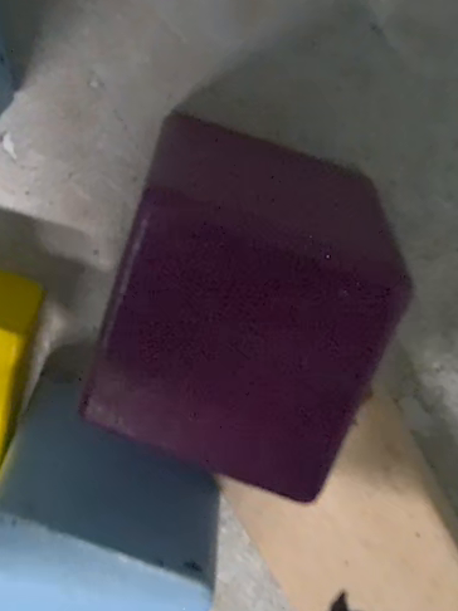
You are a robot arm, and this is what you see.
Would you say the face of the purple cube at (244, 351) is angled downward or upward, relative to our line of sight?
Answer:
Downward
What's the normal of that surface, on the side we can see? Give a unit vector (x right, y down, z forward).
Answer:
[-0.03, 0.48, -0.88]
